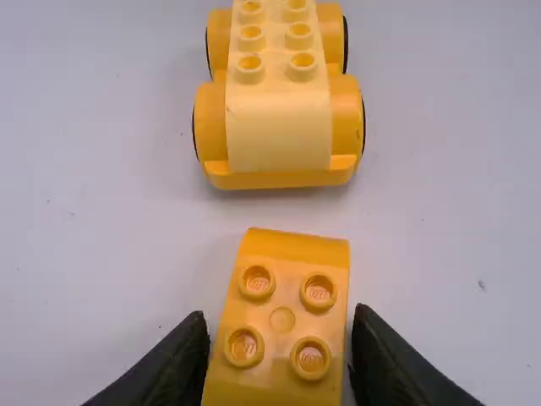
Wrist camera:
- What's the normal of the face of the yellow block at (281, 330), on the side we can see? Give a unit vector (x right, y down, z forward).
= [-0.07, -0.50, -0.86]
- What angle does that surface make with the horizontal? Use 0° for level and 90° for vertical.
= 1°.
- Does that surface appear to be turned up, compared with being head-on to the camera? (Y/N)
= Y
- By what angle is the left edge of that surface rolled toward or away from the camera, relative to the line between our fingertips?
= 3° away.
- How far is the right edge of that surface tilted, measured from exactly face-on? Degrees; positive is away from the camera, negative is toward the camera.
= -2
